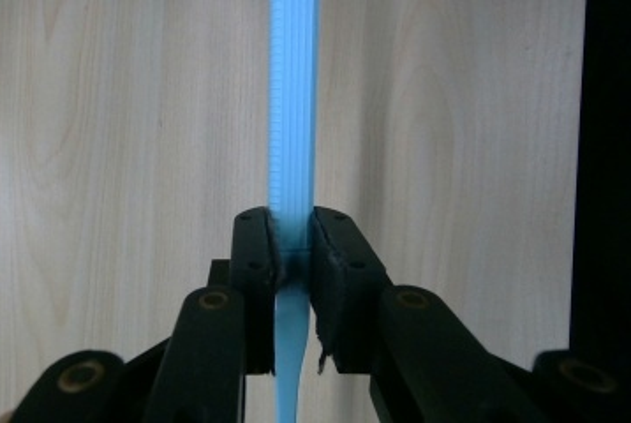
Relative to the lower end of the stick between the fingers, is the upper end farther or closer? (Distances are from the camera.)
Closer.

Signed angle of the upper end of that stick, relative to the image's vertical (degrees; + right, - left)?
0

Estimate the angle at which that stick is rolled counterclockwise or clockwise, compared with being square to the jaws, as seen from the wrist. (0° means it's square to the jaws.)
Counterclockwise by 1°.

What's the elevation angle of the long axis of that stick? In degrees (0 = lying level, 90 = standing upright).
10°.

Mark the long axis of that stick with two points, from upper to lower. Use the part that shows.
(x=293, y=0) and (x=291, y=422)

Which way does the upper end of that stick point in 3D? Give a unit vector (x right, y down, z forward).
[0.02, -0.98, -0.19]

